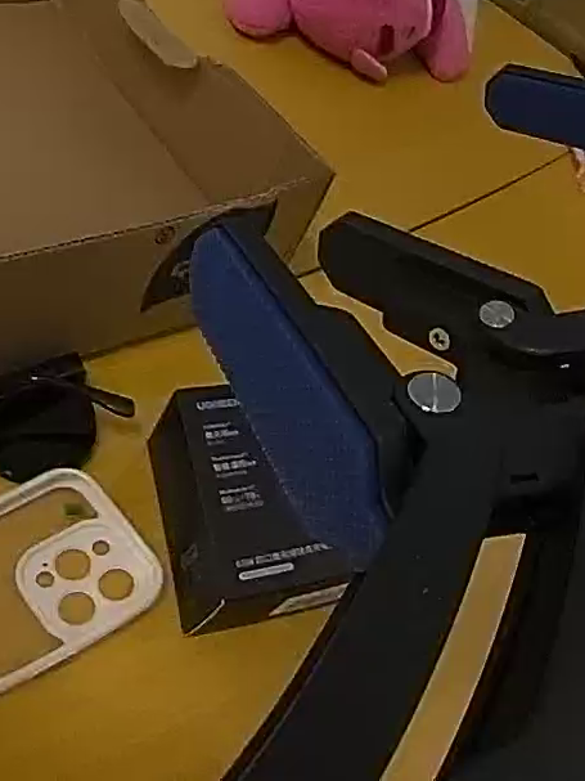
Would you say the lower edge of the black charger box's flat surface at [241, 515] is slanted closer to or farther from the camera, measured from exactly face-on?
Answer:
closer
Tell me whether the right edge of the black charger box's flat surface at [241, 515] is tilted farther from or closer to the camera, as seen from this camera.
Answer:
farther
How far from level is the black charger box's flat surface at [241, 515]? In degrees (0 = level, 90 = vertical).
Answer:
2°
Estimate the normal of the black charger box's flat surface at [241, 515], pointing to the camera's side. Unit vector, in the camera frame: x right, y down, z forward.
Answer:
x=0.34, y=-0.58, z=-0.74
